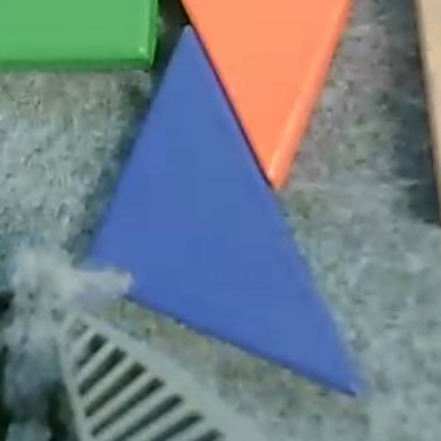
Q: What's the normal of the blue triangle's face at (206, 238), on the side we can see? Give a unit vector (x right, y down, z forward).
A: [-0.16, -0.12, -0.98]
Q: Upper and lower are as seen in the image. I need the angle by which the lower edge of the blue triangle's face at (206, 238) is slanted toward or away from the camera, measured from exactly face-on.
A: 6° toward the camera
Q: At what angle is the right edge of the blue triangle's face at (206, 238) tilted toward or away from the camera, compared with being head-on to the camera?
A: 10° toward the camera
